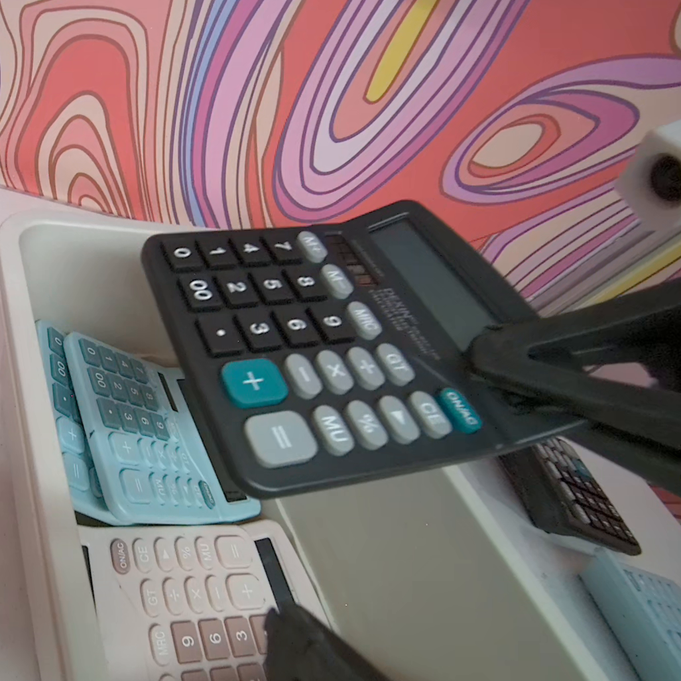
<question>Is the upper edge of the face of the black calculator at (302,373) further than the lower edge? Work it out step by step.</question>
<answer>Normal (right, down, forward): (0.51, -0.58, -0.63)
Result: Yes.</answer>
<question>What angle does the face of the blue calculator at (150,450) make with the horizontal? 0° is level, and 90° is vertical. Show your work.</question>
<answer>Normal (right, down, forward): (0.85, -0.48, -0.21)
Up: (0.61, -0.63, -0.47)
Result: 22°.</answer>
